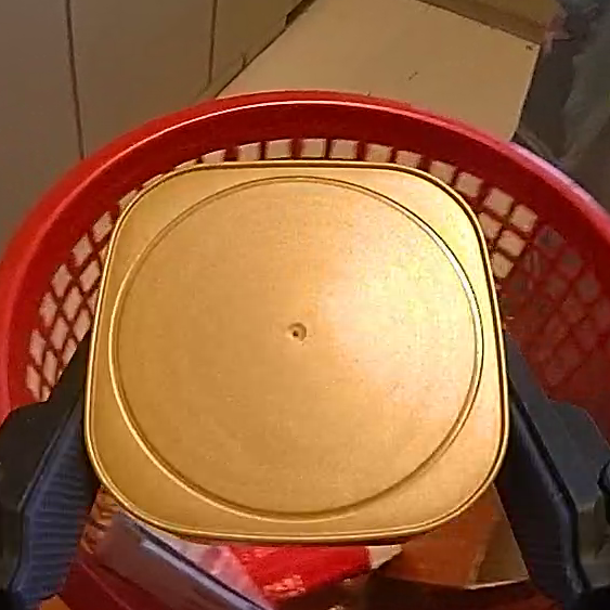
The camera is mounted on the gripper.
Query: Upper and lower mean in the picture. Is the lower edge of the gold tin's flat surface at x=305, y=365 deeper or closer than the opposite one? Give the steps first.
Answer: Normal (right, down, forward): [0.03, -0.37, -0.93]
Result: Closer.
